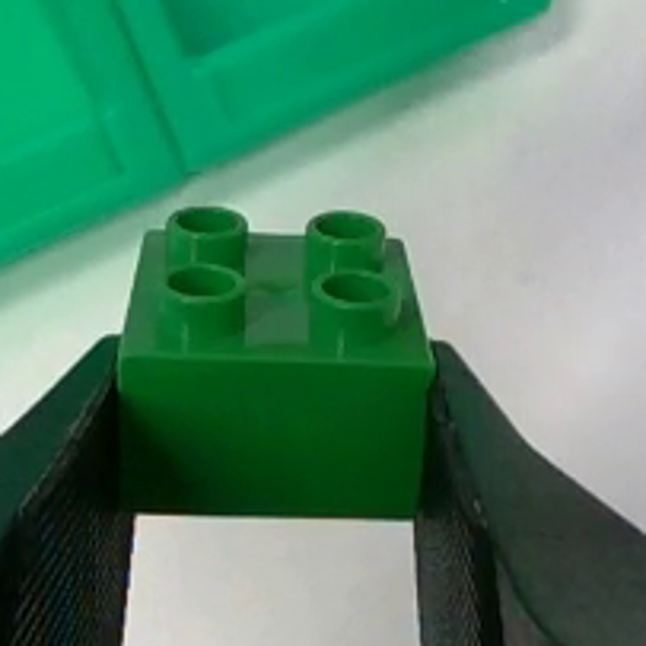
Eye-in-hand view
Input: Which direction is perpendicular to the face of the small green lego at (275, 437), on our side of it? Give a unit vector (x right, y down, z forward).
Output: [0.04, 0.40, -0.92]
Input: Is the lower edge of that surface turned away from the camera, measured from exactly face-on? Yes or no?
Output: yes
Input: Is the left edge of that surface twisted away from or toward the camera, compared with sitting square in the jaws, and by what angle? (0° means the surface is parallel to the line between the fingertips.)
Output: 3 degrees toward
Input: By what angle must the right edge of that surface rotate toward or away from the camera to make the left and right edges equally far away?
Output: turn it 1 degree toward the camera
